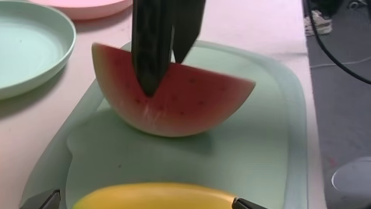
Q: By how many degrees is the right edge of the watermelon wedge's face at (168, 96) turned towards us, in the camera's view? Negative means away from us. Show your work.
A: Normal (right, down, forward): x=-0.08, y=0.33, z=-0.94
Result: 7
